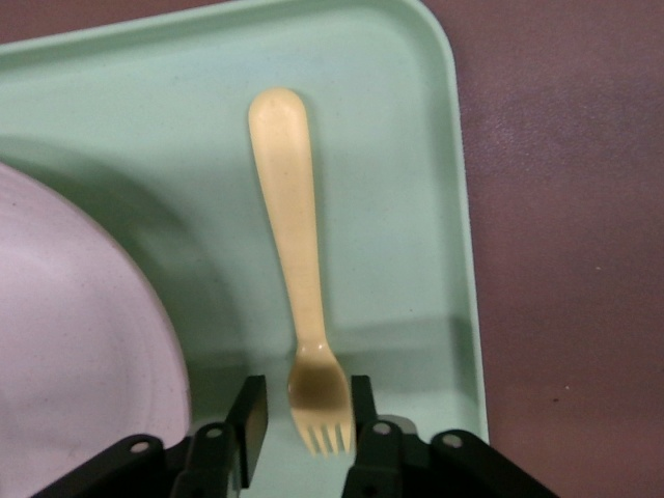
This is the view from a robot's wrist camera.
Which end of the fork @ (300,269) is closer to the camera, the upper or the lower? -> The upper end.
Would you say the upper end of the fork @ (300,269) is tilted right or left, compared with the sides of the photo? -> Left.
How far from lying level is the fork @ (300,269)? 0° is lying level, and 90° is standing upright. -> 3°.
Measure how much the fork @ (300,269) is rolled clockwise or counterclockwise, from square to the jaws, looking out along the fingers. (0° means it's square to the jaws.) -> 6° counterclockwise.
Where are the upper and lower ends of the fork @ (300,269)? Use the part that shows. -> (275,88) and (327,456)
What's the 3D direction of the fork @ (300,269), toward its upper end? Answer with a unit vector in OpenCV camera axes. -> (-0.12, -0.96, -0.24)
